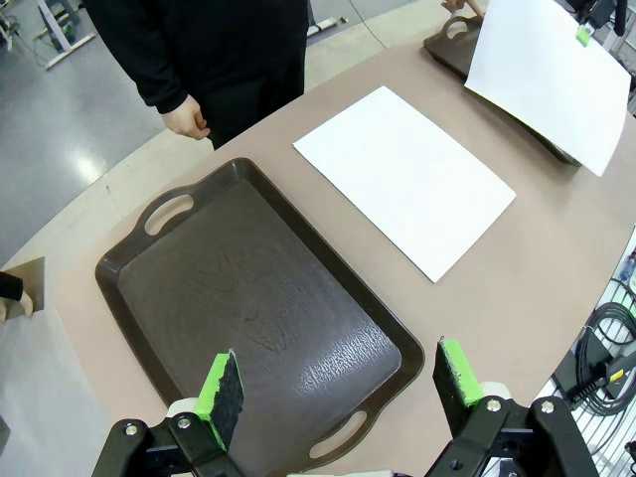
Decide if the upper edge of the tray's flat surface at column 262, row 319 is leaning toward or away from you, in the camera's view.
away from me
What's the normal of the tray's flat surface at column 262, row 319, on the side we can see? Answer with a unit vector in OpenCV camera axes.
x=-0.02, y=-0.39, z=-0.92
